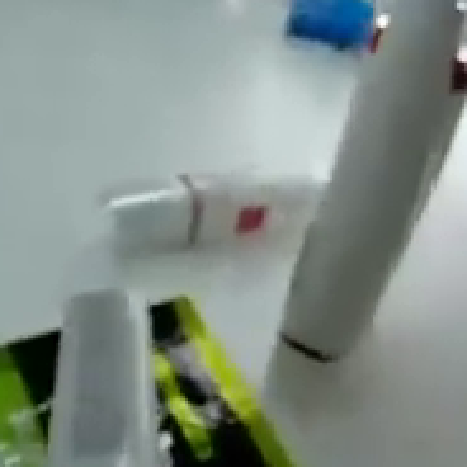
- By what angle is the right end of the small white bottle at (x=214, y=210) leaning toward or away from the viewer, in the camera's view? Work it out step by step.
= Ends: right (x=320, y=199); left (x=107, y=224)
Axis, left to right (right, down, forward): [0.91, -0.12, 0.39]
Result: away by 22 degrees
